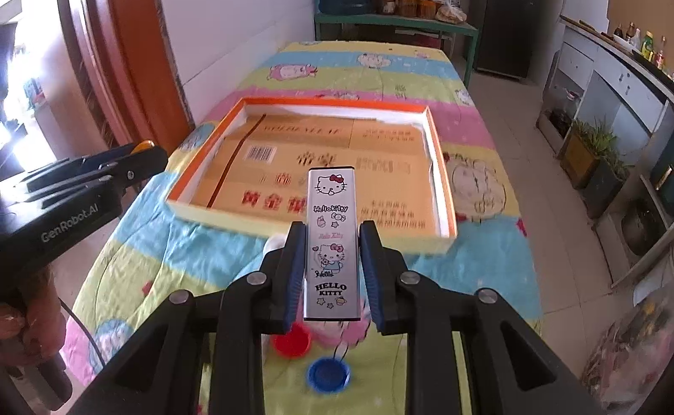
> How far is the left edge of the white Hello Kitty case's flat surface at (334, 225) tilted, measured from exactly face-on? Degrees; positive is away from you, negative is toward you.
5
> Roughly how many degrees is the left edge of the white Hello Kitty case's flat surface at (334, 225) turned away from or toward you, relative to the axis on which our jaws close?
5 degrees away
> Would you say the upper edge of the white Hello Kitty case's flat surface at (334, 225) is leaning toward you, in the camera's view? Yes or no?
no
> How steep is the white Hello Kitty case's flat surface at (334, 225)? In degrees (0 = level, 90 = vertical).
13 degrees
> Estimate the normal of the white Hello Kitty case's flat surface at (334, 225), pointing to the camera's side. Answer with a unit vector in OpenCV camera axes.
[-0.07, -0.42, -0.90]
